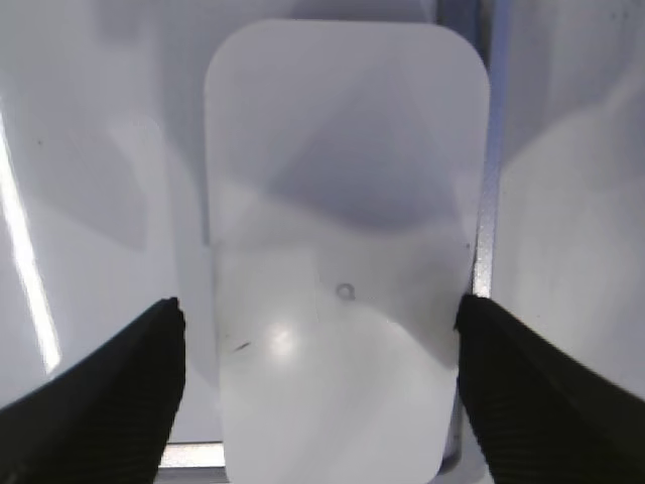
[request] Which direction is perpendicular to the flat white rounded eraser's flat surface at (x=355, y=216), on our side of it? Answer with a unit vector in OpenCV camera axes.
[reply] (0.01, 0.31, -0.95)
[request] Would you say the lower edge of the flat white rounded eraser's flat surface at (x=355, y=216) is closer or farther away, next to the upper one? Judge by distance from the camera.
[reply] Farther away
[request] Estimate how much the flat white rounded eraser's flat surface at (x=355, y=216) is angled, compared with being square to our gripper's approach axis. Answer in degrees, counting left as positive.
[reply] 1
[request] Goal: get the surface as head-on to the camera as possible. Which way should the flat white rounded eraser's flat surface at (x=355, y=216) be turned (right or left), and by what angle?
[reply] Turn it left by 4 deg
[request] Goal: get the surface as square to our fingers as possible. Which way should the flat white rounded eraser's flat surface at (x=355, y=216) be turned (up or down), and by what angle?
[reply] Turn it down by 8 deg
